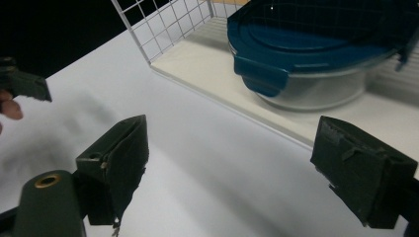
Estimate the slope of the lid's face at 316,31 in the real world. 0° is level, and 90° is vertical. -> 0°
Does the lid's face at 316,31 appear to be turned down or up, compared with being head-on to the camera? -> up
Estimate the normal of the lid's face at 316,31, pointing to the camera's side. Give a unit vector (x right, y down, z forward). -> [-0.25, -0.63, -0.73]
